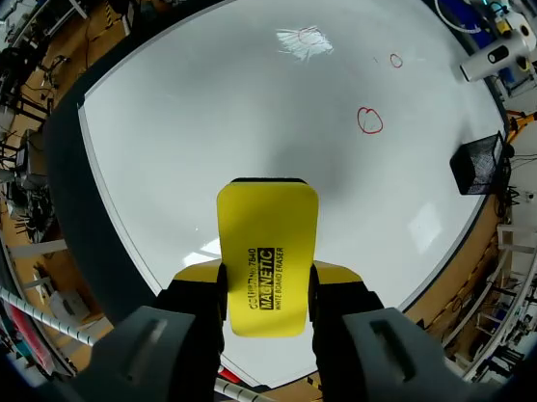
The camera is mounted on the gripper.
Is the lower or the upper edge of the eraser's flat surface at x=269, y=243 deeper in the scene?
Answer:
Lower.
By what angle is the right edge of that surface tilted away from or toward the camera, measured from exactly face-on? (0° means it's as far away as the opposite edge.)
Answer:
0°.
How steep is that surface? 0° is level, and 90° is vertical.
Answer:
7°.
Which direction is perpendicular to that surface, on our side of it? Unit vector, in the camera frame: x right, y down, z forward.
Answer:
x=0.00, y=0.14, z=-0.99
